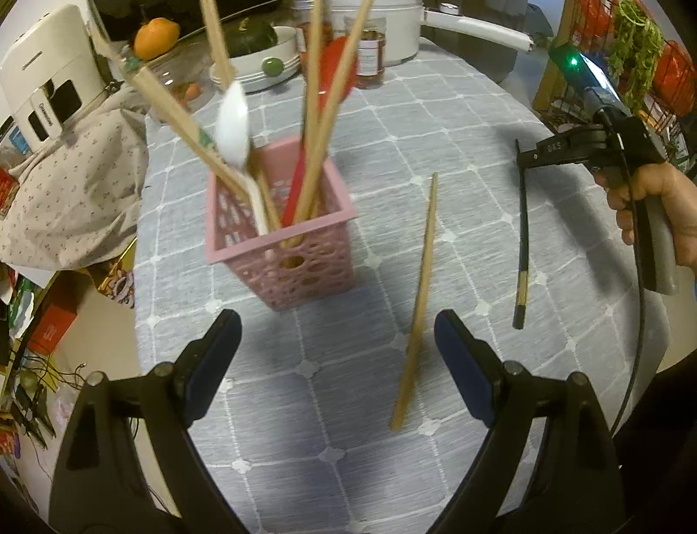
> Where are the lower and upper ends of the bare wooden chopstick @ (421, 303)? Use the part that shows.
(394, 431) and (433, 172)
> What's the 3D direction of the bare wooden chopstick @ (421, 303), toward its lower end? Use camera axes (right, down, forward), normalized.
(-0.24, 0.89, -0.40)
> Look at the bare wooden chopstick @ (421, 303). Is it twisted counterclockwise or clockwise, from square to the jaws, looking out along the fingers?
clockwise
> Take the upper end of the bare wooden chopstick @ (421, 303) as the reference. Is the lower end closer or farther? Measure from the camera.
closer
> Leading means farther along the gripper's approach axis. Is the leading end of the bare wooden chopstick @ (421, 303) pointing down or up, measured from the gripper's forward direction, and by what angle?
up by 46°
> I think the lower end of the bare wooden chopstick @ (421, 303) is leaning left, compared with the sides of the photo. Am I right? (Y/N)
Y
